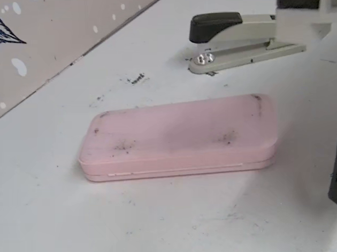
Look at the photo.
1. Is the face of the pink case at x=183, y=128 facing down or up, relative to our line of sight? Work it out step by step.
Normal (right, down, forward): (-0.19, -0.80, -0.56)
Result: Up
